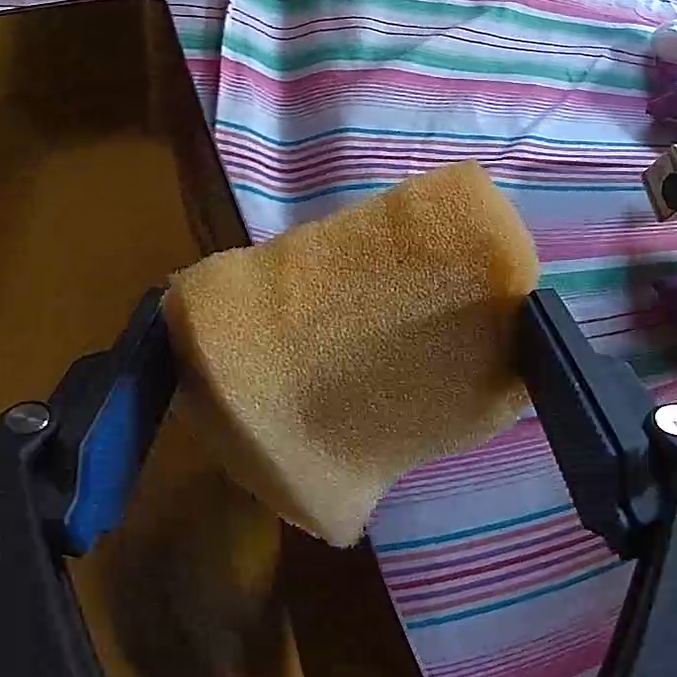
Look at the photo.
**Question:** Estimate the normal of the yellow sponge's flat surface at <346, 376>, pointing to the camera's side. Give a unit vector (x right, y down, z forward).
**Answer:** [0.31, 0.00, -0.95]

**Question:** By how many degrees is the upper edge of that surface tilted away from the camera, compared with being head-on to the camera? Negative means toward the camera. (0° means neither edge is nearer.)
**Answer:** -3

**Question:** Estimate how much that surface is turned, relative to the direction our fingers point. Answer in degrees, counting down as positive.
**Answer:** -35

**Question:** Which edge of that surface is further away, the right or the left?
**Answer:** Right

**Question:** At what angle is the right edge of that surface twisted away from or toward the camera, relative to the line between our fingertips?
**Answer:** 18° away

